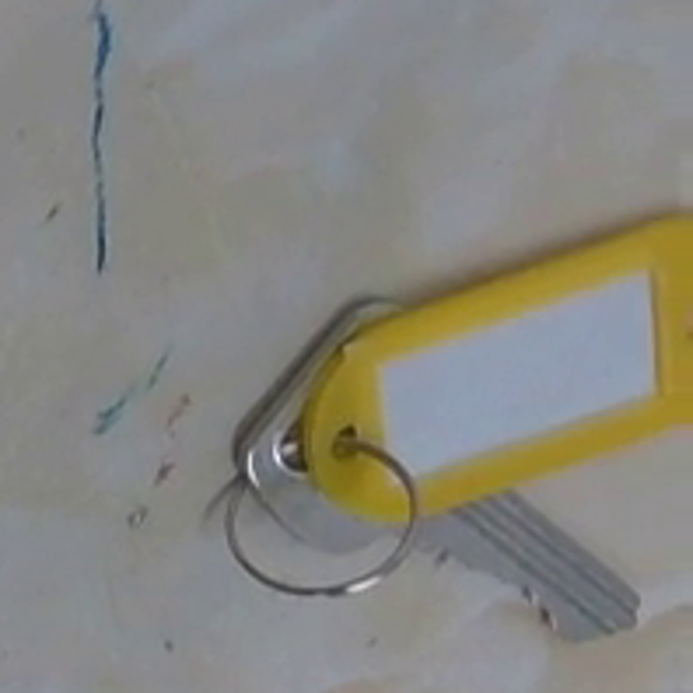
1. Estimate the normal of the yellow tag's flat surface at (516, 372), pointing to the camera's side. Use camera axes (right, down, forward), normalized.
(0.54, 0.18, -0.82)
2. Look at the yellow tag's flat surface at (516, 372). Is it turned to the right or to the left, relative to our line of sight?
Right.
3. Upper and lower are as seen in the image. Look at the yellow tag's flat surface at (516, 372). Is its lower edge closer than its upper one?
No.
